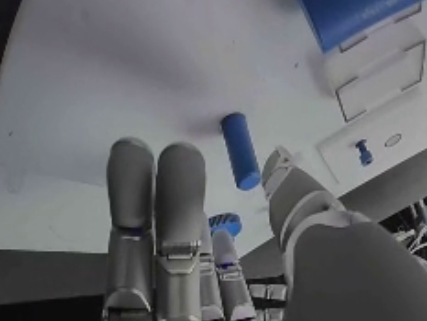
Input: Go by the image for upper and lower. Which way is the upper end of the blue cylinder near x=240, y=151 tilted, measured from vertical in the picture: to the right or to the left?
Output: left
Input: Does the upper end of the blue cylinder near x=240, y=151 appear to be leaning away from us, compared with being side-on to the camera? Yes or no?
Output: yes
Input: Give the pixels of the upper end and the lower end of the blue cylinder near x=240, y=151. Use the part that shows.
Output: x=231, y=114 and x=249, y=189
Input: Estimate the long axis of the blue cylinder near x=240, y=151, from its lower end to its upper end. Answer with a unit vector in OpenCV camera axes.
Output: (-0.22, -0.82, 0.52)
